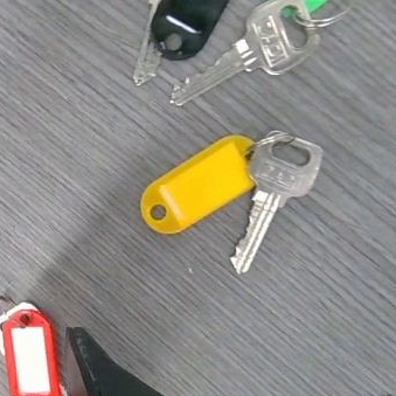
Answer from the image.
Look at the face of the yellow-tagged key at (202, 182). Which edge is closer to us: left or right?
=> left
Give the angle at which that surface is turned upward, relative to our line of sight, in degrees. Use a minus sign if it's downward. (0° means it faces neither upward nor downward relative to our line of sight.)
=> 4
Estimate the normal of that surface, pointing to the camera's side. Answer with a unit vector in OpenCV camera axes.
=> x=0.13, y=-0.04, z=-0.99
